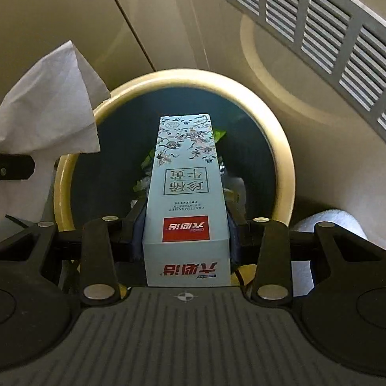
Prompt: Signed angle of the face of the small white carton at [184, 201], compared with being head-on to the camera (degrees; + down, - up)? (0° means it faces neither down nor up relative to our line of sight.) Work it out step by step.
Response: Normal (right, down, forward): x=-0.05, y=-0.80, z=-0.60
Result: -51

